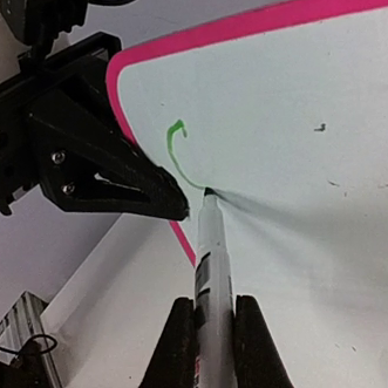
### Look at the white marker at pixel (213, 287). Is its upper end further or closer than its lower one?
Further.

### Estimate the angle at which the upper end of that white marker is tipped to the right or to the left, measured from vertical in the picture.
Left by 1 degree.

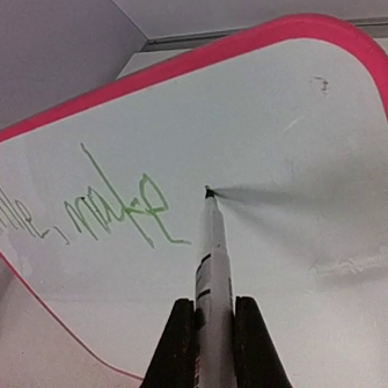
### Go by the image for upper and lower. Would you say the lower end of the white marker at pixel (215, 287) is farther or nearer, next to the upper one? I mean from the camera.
Nearer.

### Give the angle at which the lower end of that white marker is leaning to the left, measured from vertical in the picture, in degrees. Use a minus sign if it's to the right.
-2

